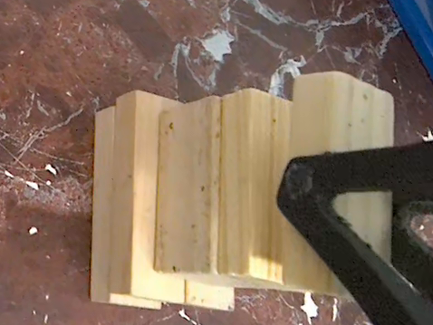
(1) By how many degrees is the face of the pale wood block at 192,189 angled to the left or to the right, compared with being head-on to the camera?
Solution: Left by 47 degrees
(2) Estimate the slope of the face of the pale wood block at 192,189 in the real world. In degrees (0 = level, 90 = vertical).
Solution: 88 degrees
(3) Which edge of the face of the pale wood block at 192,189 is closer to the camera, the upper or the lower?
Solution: Lower
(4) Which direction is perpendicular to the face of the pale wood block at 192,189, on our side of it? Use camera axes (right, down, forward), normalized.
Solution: x=-0.69, y=-0.19, z=-0.69
